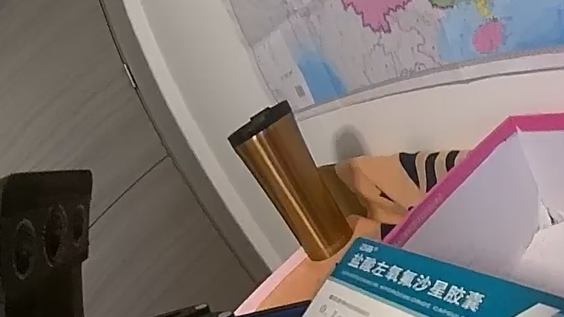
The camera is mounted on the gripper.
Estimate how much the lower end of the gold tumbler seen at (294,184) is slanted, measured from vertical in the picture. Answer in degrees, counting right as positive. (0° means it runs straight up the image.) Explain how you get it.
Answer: Ends: lower (335,253); upper (256,113)
Result: 29
